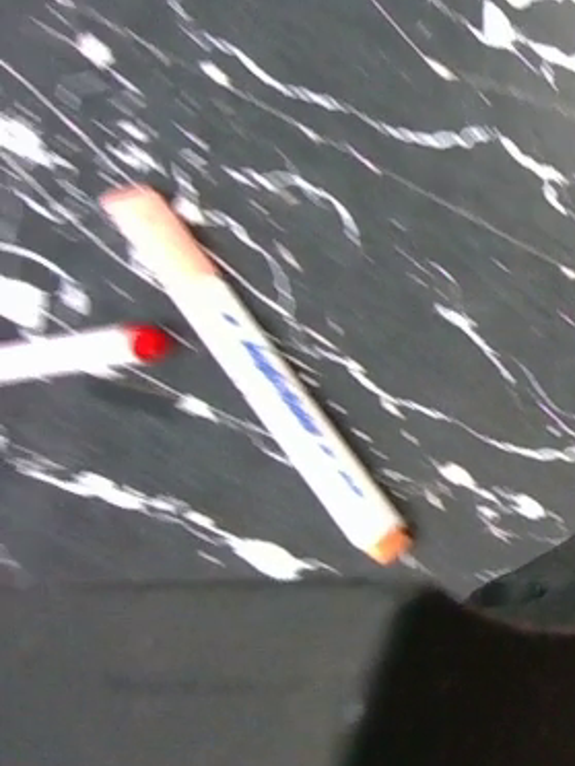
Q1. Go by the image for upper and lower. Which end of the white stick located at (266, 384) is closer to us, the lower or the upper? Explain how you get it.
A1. Ends: upper (124, 188); lower (394, 560)
Axis, lower to upper (right, down, forward): x=-0.52, y=-0.83, z=0.19
Result: Lower.

